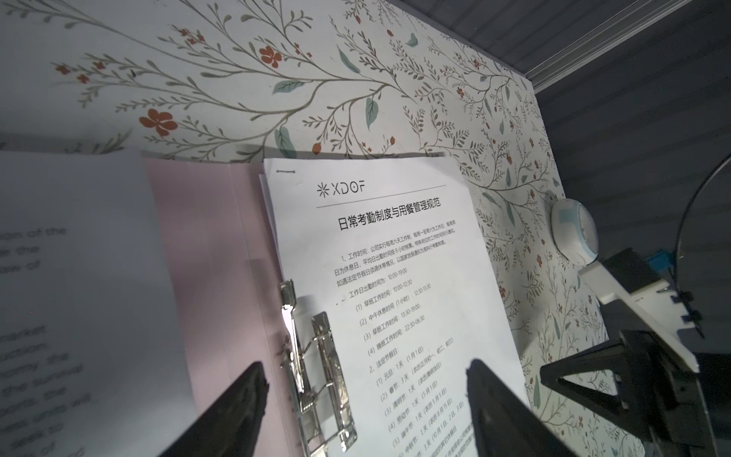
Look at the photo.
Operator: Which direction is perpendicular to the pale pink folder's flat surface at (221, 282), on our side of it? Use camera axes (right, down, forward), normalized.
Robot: [0.58, -0.23, -0.78]
